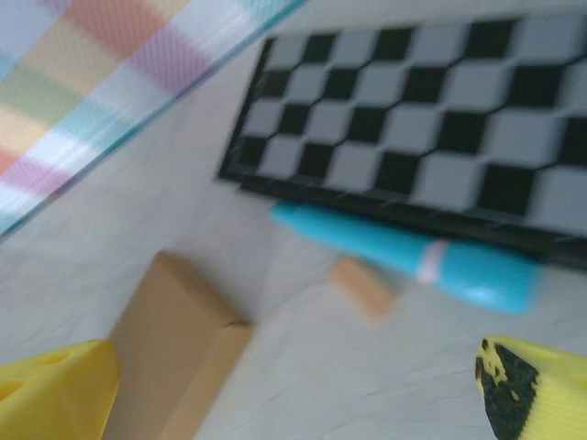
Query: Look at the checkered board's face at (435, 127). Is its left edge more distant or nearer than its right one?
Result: more distant
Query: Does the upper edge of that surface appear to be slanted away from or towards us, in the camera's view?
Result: away from us
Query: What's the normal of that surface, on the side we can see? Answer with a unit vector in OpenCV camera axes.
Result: x=-0.49, y=-0.25, z=-0.84
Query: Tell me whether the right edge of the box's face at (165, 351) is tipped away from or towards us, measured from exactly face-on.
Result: towards us
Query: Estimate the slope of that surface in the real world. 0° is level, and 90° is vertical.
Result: 0°
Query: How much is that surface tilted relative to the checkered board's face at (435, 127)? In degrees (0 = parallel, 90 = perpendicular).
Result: 0°
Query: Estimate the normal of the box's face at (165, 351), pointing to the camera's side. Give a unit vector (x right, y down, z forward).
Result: x=-0.49, y=-0.25, z=-0.84
